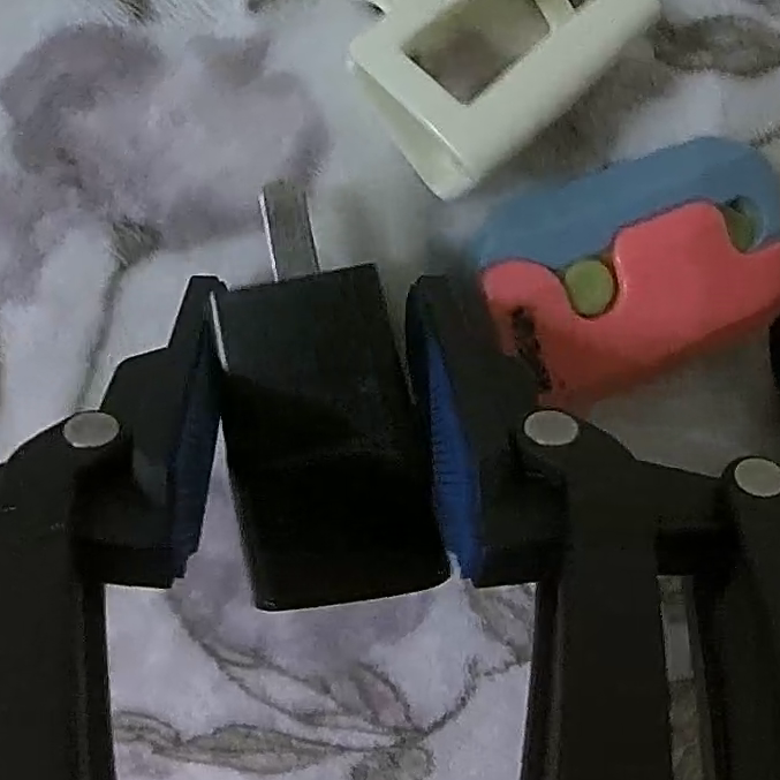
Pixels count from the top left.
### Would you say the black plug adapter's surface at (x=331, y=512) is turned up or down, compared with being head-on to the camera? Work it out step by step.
Normal (right, down, forward): x=0.09, y=0.16, z=-0.98
Result: down

